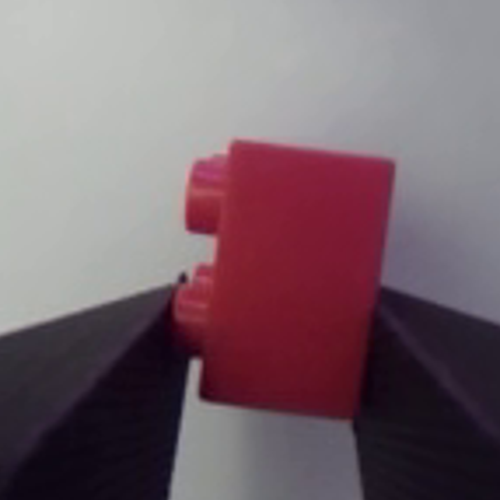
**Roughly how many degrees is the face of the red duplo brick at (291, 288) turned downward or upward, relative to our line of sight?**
13° down

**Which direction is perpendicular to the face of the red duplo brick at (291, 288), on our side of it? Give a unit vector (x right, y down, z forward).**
x=-0.01, y=0.18, z=-0.98

